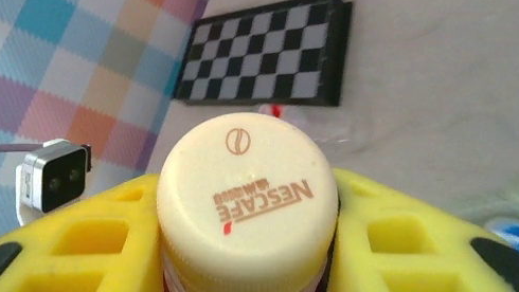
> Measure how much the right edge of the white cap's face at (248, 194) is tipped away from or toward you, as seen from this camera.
1 deg away
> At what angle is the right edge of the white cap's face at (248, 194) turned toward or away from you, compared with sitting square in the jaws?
0 deg
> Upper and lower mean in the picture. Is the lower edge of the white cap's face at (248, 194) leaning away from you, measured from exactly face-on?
No
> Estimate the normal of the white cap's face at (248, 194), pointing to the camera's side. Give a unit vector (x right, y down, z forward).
x=0.03, y=-0.59, z=-0.80
